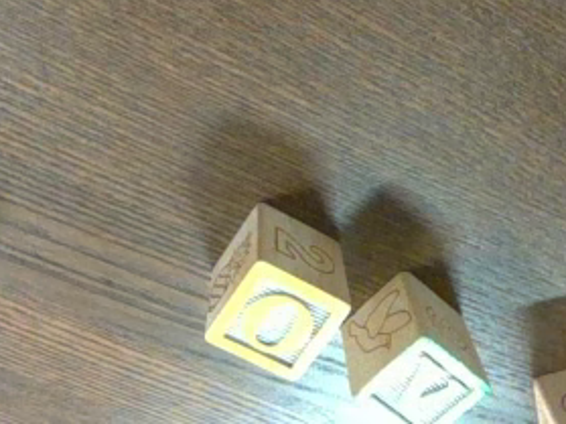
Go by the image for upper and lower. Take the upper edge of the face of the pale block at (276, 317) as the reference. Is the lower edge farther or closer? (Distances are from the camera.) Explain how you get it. Normal (right, down, forward): (0.01, 0.51, -0.86)
Result: farther
